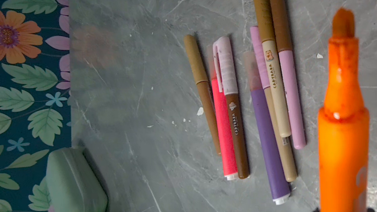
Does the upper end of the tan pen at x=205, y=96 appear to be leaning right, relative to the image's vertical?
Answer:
no
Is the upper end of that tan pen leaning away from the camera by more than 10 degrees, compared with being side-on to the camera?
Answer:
yes
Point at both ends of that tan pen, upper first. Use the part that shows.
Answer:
x=189, y=34 and x=220, y=155
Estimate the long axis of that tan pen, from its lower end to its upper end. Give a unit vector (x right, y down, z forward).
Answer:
(-0.21, -0.92, 0.31)
